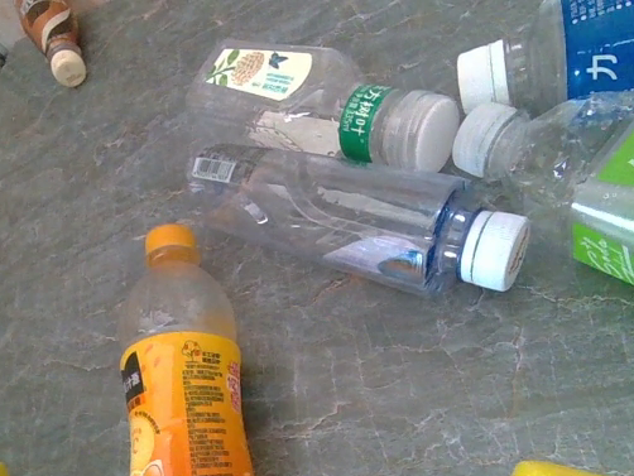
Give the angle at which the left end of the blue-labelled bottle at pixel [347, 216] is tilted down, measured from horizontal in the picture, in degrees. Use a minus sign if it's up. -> -14
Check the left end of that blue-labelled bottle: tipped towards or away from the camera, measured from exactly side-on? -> away from the camera
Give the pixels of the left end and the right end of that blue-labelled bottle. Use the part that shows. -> [186, 175] and [521, 261]
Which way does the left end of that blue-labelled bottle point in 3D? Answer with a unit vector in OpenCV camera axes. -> [-0.86, -0.26, 0.44]
